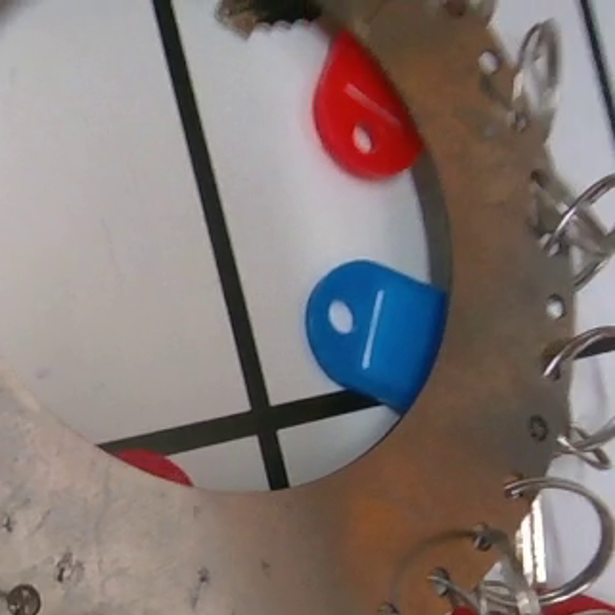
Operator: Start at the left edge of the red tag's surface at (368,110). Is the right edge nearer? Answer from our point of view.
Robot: No.
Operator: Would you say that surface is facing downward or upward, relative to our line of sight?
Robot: Up.
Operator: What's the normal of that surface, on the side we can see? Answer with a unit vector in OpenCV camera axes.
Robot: x=0.61, y=-0.25, z=-0.75
